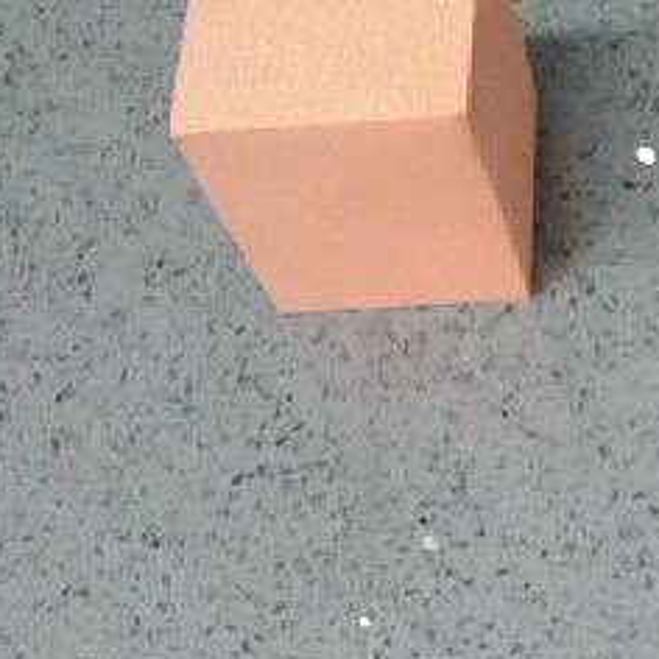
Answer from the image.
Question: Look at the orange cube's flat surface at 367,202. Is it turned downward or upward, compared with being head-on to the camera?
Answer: Down

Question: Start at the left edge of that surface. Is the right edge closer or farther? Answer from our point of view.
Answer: Closer

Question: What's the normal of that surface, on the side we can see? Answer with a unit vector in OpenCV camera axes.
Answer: [-0.11, 0.82, -0.56]

